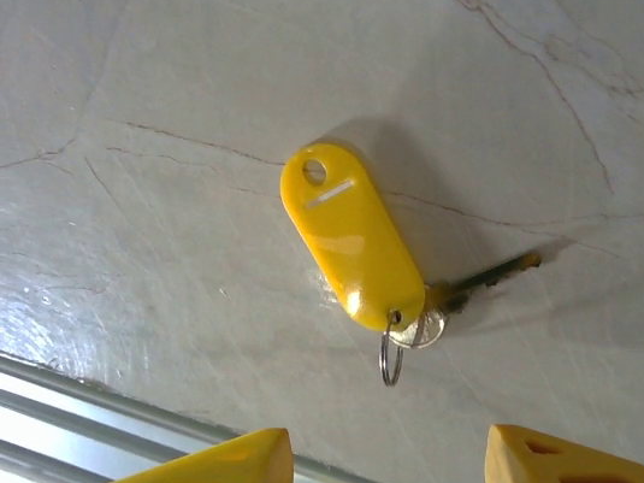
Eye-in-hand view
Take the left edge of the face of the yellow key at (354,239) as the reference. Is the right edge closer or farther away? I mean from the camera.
Closer
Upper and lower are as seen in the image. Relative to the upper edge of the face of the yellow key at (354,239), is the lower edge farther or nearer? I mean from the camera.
Farther
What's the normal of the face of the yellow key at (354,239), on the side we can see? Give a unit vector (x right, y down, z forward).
[-0.29, 0.28, -0.92]
